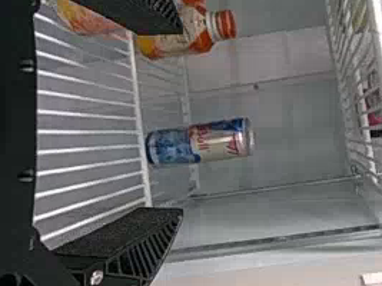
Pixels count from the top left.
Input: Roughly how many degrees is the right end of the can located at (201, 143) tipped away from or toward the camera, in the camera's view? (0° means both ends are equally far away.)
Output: Toward the camera by 22 degrees.
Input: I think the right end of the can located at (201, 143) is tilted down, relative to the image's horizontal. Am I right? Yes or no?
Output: No.
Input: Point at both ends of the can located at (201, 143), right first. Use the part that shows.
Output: (252, 135) and (146, 151)
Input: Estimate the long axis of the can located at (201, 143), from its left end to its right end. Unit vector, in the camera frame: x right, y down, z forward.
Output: x=0.91, y=-0.13, z=-0.39
